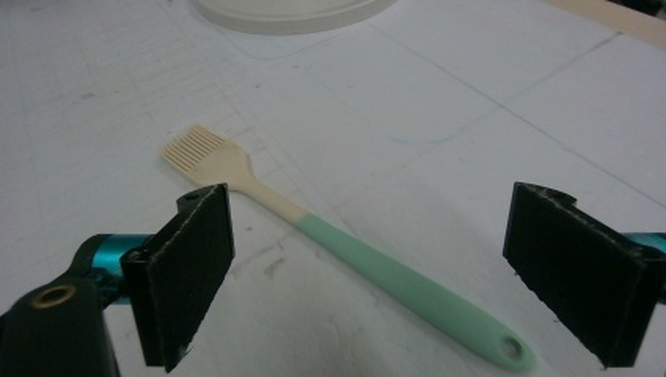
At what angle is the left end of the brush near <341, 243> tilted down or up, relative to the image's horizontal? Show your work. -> Ends: left <174, 132>; right <532, 368>
Result: 33° up
